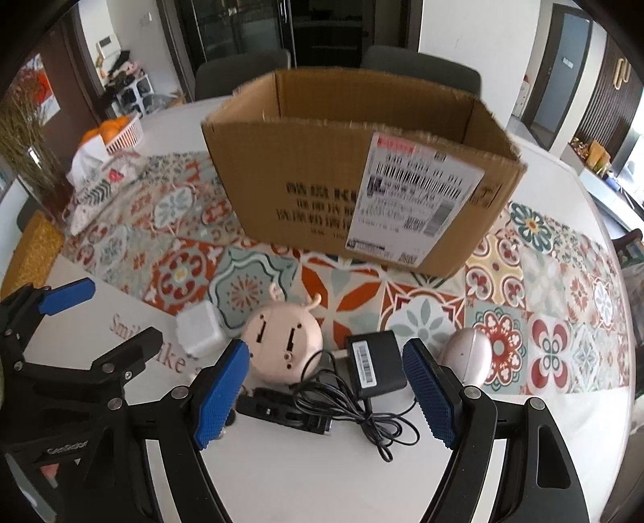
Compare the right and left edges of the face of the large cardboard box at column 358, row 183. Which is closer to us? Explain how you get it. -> Normal (right, down, forward): (-0.25, 0.84, -0.49)
Result: The right edge
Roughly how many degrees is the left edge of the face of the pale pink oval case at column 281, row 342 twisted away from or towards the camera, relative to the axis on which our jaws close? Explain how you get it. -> Normal (right, down, forward): (-0.12, -0.44, -0.89)
Line between the fingertips: (1.00, 0.00, -0.01)
Result: 6 degrees away from the camera
